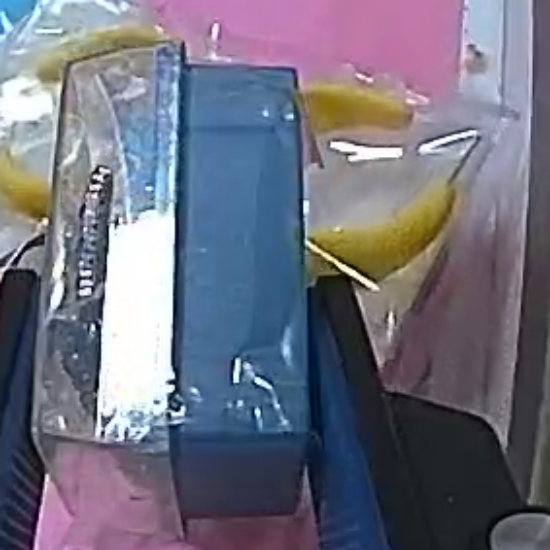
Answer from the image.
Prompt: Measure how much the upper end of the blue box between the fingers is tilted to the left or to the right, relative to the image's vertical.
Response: 1 deg left

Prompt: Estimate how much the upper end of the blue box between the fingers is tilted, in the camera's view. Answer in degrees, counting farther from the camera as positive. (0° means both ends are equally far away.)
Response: 25

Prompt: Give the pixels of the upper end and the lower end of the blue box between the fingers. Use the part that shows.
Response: (234, 63) and (239, 519)

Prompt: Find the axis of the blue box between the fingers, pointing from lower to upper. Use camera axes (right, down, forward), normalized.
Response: (-0.03, -0.91, 0.41)

